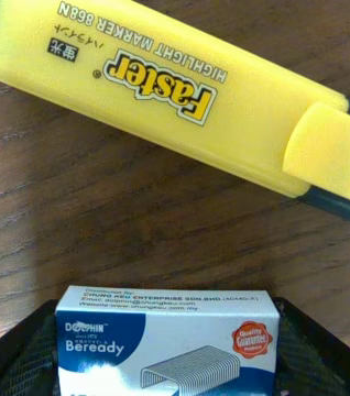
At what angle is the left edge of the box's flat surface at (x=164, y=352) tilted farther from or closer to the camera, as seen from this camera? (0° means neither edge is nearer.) 0 deg
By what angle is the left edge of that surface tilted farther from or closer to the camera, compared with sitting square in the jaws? 0 deg
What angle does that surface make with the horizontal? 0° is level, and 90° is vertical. 6 deg
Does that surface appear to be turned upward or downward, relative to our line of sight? down
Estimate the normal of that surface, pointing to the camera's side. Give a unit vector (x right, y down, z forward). x=0.03, y=0.11, z=-0.99
